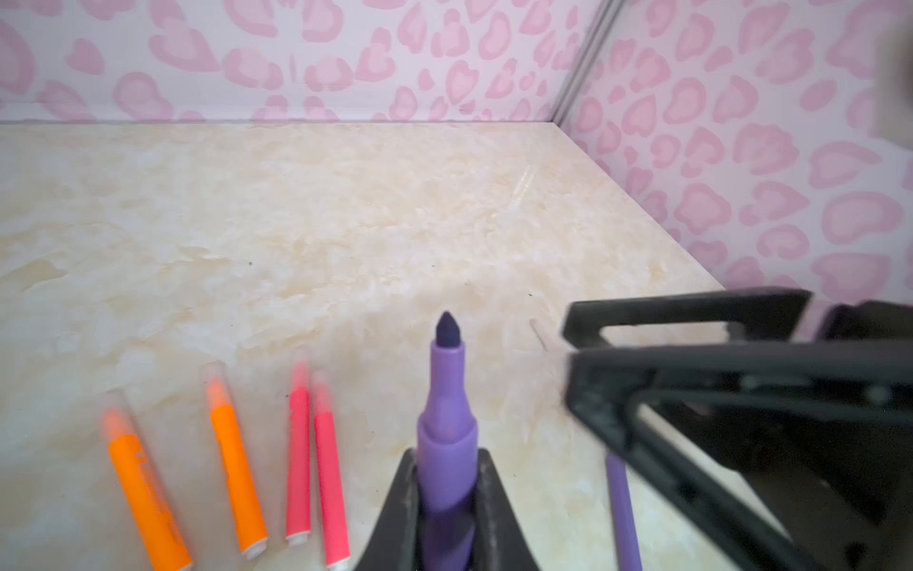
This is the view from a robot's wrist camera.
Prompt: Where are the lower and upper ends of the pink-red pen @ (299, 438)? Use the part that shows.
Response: (297, 545) and (300, 348)

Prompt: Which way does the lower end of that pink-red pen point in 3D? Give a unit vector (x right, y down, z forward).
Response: [0.28, 0.75, -0.60]

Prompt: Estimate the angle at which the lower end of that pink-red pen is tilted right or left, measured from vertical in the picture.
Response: 1 degree left

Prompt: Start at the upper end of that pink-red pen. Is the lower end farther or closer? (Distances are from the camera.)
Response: closer

